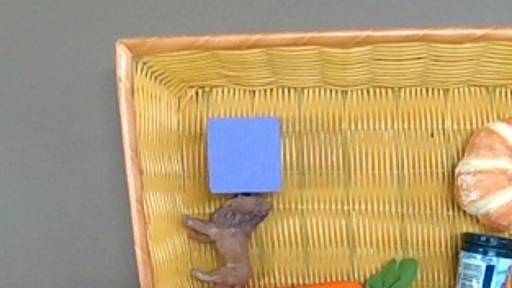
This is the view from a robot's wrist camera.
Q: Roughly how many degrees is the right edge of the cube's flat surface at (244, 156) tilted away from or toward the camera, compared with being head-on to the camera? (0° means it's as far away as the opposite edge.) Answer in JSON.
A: {"direction": "toward", "degrees": 8}
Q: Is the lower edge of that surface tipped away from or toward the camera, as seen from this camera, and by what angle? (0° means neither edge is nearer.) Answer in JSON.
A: {"direction": "toward", "degrees": 4}
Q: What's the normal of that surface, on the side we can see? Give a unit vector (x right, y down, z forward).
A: (-0.12, -0.09, -0.99)
